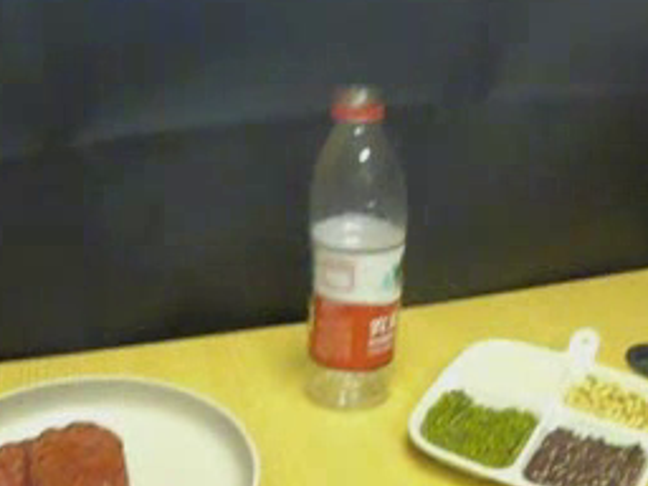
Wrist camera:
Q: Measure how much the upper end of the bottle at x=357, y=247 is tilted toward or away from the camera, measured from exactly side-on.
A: toward by 12 degrees
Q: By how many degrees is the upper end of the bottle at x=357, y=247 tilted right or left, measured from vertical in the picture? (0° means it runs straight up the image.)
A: right by 2 degrees
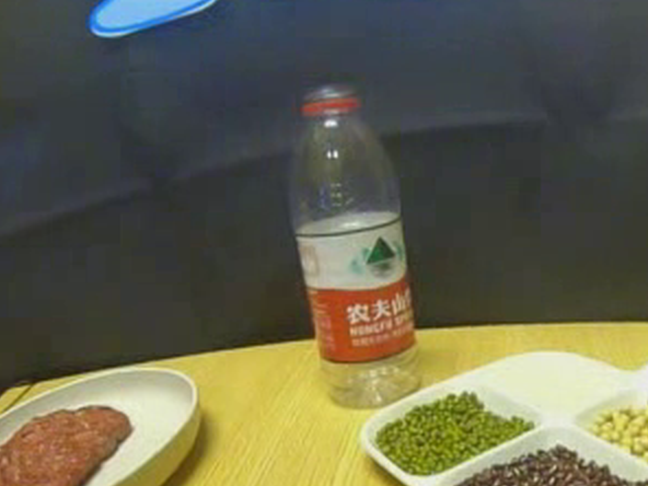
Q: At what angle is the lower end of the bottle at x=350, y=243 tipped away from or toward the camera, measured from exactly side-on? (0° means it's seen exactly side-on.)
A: away by 3 degrees
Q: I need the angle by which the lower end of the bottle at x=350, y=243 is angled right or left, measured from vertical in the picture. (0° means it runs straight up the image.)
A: right by 9 degrees
